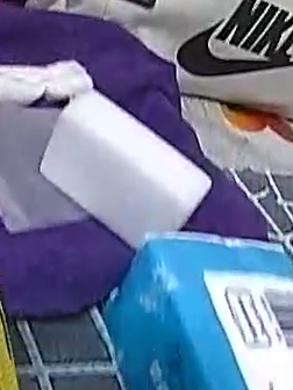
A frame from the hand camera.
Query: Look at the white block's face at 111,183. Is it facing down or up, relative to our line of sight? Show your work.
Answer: Normal (right, down, forward): (-0.48, 0.45, -0.76)
Result: Down.
